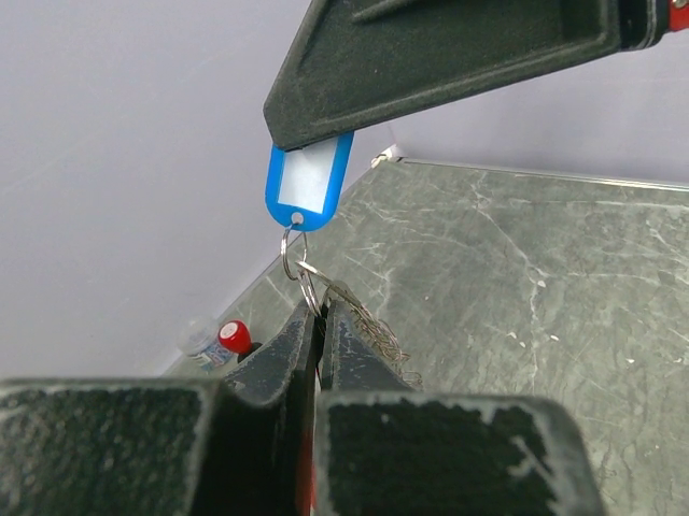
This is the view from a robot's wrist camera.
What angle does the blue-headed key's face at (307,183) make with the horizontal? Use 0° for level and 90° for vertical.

71 deg

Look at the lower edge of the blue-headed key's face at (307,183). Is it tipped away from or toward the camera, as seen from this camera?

Away

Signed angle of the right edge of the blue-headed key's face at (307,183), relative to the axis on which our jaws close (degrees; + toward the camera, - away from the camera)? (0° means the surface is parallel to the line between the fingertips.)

4

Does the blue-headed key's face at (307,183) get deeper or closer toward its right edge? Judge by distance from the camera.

Closer

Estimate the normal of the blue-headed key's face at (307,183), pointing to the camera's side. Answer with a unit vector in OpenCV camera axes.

[-0.09, 0.39, -0.92]

